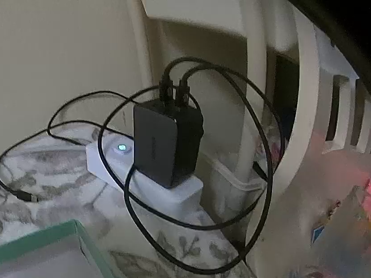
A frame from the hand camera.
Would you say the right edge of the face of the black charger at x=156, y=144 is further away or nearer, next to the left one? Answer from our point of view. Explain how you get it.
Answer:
Normal (right, down, forward): (-0.52, 0.33, -0.79)
Result: nearer
